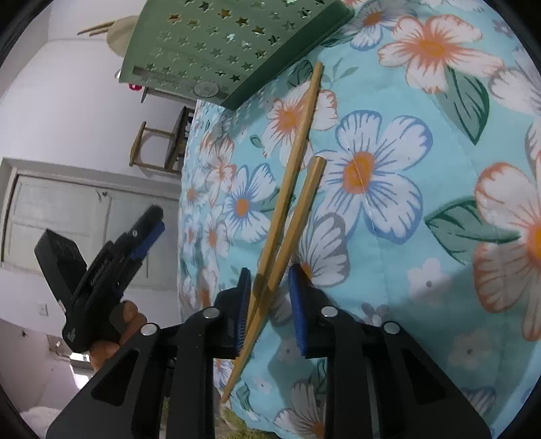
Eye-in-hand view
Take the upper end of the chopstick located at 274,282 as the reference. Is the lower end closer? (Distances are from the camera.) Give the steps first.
Ends: lower 222,402; upper 320,156
Axis, upper to lower (right, down, forward): [-0.32, 0.93, 0.19]
Result: no
